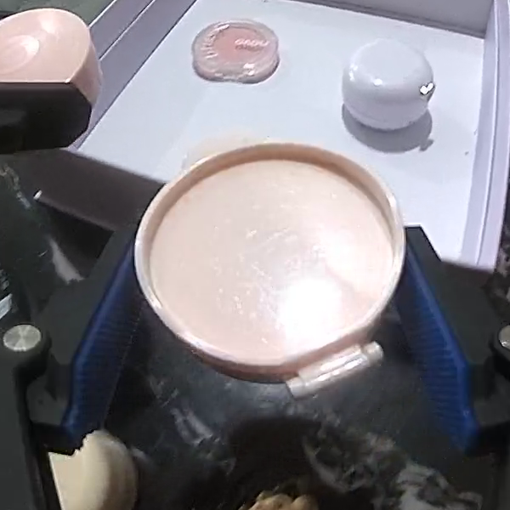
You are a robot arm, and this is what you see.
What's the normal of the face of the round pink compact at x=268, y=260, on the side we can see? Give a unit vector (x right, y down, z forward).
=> (-0.10, -0.50, -0.86)
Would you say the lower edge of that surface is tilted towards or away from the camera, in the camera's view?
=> towards the camera
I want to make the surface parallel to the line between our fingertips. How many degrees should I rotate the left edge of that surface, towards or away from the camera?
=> turn it towards the camera by 5°
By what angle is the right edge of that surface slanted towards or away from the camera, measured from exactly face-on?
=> towards the camera by 5°
